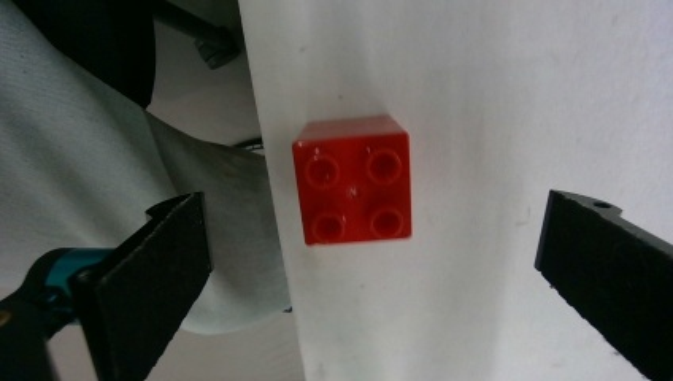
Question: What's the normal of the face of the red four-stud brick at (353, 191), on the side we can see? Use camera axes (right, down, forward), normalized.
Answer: (-0.02, 0.27, -0.96)

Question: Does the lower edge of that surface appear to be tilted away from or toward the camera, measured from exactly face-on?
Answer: away

